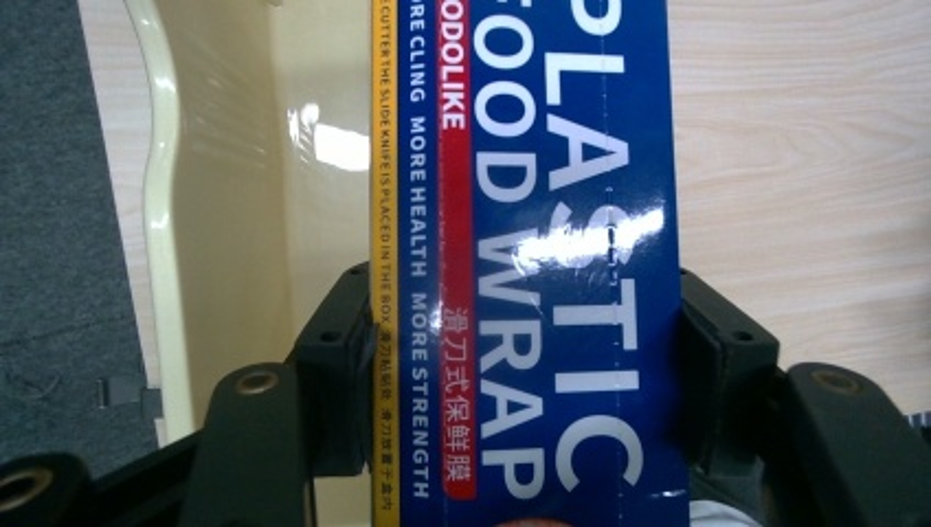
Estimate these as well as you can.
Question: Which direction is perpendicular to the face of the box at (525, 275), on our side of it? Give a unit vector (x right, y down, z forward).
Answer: (0.06, -0.08, -0.99)

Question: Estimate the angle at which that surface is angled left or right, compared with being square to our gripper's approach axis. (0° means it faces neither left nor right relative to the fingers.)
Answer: 4 degrees right.

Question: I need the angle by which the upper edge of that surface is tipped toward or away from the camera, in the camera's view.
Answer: 3 degrees away from the camera.

